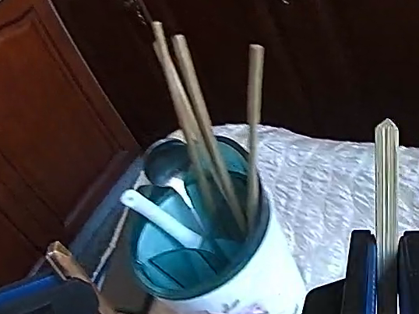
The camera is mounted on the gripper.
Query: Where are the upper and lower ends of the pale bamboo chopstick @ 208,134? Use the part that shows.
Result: 177,34 and 243,232
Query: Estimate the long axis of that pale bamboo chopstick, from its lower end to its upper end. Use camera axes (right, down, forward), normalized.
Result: (-0.33, -0.94, -0.12)
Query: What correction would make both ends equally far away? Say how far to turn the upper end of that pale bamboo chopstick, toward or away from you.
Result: Turn it away from me by 5°.
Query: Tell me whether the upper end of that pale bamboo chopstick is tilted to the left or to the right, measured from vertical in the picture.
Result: To the left.
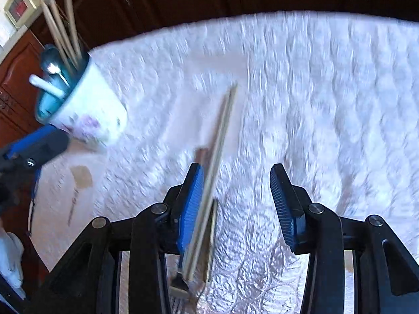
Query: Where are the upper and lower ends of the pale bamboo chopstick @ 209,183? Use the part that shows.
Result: 233,83 and 188,282
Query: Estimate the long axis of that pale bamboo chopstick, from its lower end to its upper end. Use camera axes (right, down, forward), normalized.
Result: (0.23, -0.92, 0.32)
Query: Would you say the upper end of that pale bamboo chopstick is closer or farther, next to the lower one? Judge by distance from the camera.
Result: Farther.
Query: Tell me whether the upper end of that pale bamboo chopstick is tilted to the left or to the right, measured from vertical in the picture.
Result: To the right.
